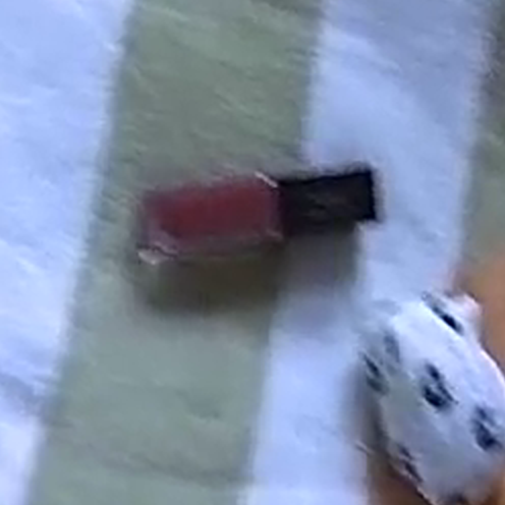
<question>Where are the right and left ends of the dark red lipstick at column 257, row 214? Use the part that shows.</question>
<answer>column 379, row 193 and column 133, row 232</answer>
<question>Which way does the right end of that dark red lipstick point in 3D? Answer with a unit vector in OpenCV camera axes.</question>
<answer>x=0.95, y=-0.14, z=0.29</answer>
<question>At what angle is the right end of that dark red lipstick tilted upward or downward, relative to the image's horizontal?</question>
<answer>9 deg upward</answer>
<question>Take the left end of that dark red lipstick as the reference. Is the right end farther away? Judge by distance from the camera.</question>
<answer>yes</answer>
